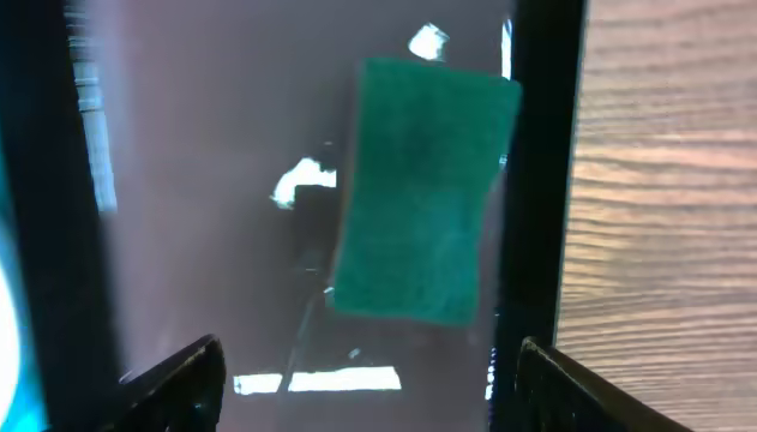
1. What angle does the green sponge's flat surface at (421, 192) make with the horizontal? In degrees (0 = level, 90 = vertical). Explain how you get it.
Normal (right, down, forward): (0.04, 0.19, -0.98)
Up: (0.06, 0.20, -0.98)
Result: 1 deg
